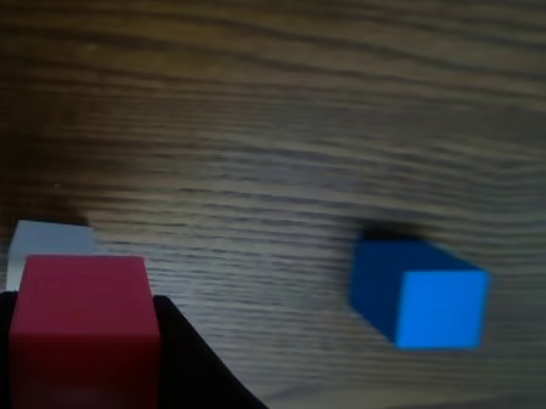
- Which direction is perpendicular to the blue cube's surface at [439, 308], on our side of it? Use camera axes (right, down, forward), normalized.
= x=0.38, y=0.25, z=-0.89
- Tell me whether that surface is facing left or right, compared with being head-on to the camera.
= right
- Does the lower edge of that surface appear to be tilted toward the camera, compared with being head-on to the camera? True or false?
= false
